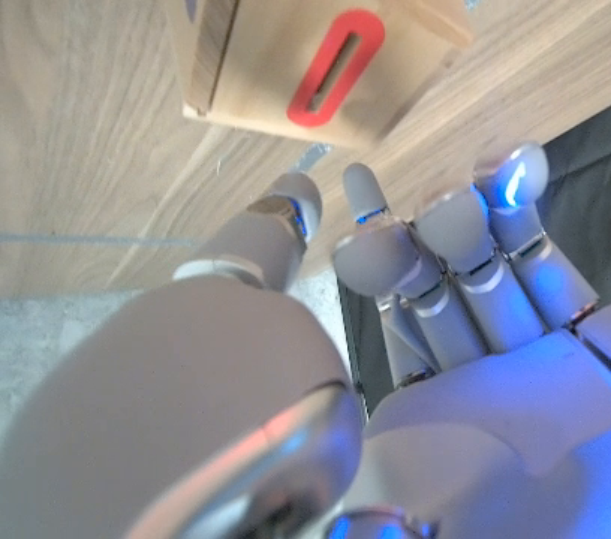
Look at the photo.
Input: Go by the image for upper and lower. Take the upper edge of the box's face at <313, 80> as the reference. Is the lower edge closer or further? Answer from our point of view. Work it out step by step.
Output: Normal (right, down, forward): [0.18, 0.95, -0.26]
Result: Further
